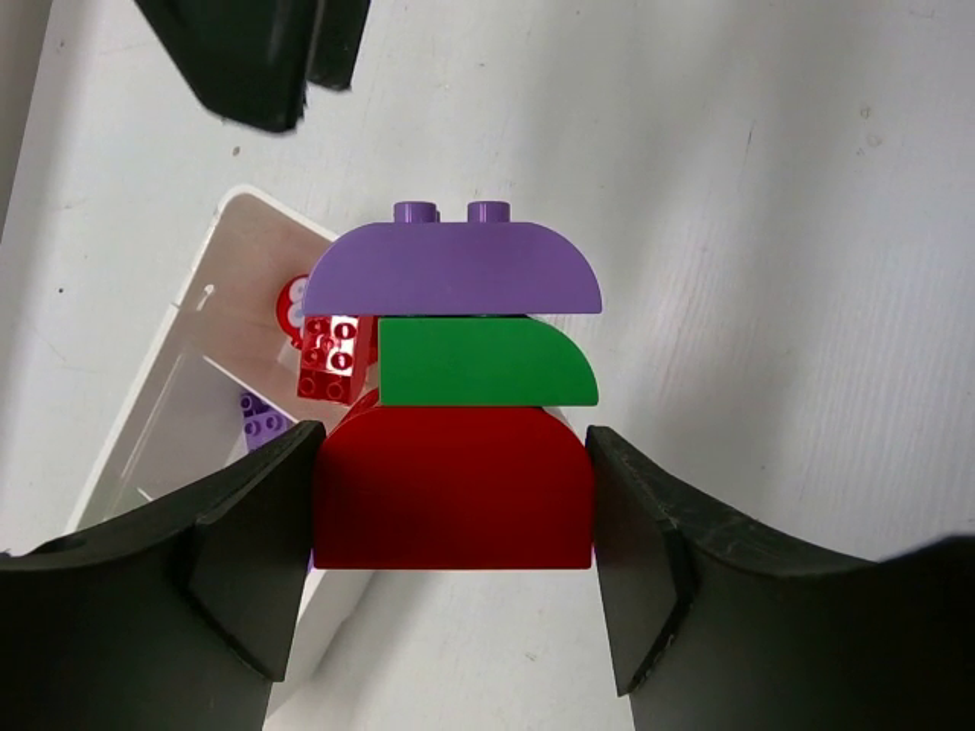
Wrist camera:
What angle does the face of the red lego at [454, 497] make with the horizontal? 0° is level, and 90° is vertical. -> 22°
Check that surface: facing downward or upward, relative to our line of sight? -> downward
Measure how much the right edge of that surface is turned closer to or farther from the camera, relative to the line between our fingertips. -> farther from the camera by 1°
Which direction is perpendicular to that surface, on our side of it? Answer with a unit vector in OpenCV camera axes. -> (0.03, 0.14, -0.99)
